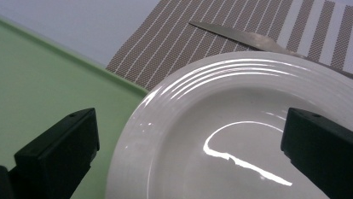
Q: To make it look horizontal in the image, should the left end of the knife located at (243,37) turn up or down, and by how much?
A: turn it down by 17°
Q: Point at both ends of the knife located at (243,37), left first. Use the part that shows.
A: (190,20) and (304,56)
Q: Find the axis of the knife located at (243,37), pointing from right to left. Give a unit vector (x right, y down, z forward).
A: x=-0.90, y=-0.38, z=0.20
